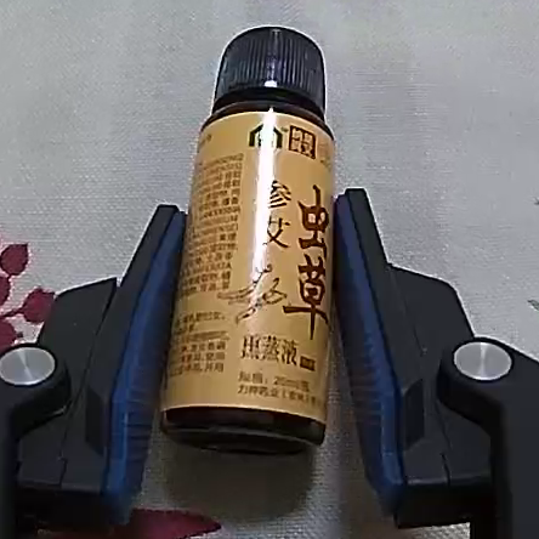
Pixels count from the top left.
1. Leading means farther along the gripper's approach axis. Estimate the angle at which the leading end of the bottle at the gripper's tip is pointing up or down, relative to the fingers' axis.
Up by 34°.
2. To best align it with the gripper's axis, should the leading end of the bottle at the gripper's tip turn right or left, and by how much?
Turn it left by 5°.
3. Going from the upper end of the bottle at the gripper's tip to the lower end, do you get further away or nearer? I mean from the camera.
Nearer.
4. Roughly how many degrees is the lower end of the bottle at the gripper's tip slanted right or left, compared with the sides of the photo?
Left by 4°.
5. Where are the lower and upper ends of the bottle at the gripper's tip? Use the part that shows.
(243, 452) and (273, 26)
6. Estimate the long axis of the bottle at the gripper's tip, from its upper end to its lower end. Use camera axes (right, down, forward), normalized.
x=-0.05, y=0.92, z=-0.39
